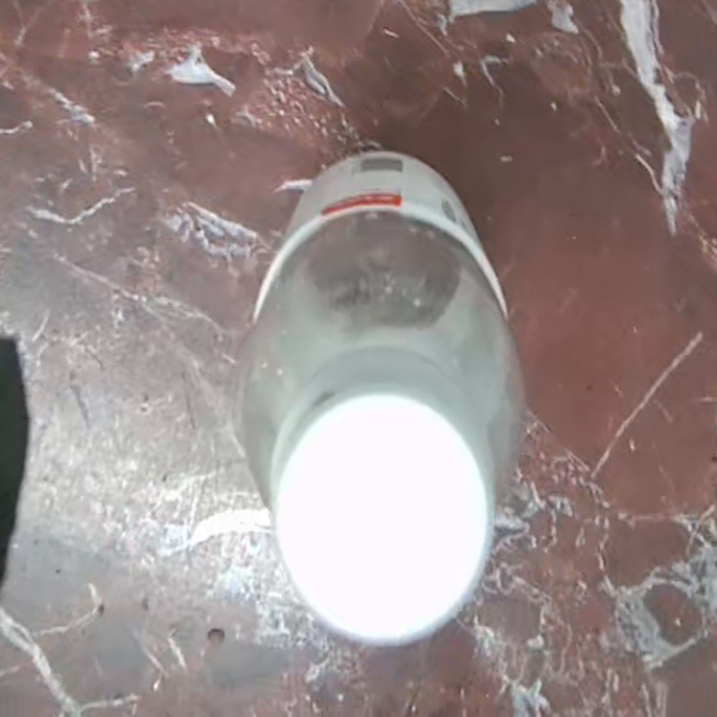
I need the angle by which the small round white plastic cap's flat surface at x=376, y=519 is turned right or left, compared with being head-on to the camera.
left by 1°

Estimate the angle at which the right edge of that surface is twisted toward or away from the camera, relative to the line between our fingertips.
toward by 1°

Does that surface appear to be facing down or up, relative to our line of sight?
down

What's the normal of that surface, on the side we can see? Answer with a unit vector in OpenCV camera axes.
[-0.03, 0.26, -0.96]

